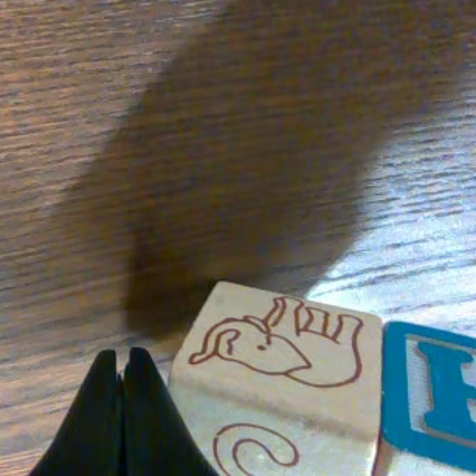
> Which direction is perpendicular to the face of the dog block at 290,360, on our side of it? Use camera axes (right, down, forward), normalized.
x=0.09, y=-0.82, z=-0.57
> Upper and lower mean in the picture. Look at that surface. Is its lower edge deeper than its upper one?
nope
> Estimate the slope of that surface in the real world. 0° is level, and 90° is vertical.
82 degrees
